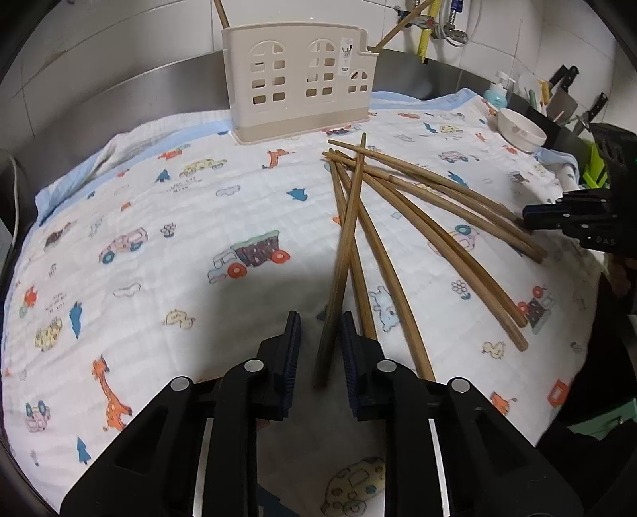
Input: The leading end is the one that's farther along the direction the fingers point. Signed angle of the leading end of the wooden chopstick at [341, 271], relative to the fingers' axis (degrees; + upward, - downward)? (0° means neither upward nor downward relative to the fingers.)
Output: 38
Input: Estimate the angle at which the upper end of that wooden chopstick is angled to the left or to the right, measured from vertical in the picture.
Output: 10 degrees to the right.
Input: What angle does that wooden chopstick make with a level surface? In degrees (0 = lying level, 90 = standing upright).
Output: 1 degree.
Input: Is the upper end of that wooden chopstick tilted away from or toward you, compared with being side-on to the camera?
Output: Away from me.
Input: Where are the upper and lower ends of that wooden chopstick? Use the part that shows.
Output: [360, 153] and [318, 387]
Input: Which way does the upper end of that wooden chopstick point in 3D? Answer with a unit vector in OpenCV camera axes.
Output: [0.20, -0.78, 0.59]
